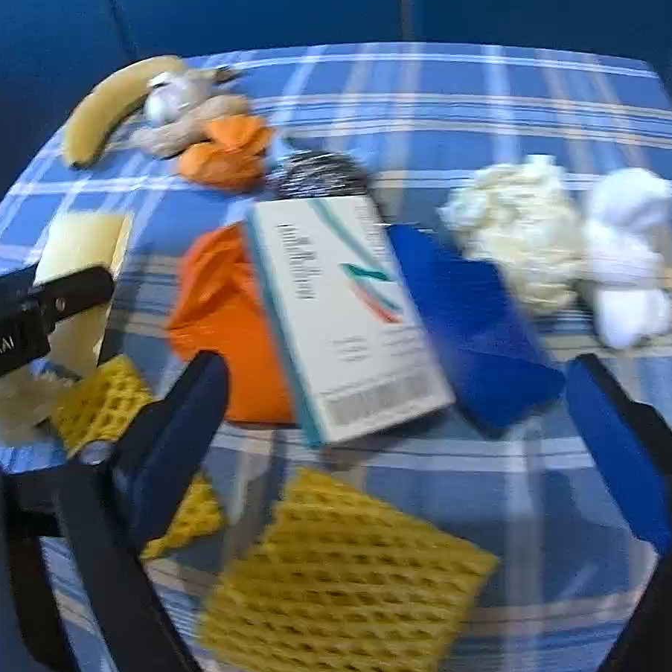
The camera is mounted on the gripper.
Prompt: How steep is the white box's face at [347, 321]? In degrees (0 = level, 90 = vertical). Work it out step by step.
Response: Normal (right, down, forward): [0.32, -0.34, -0.88]
Up: [-0.17, -0.47, -0.87]
Result: 29 deg

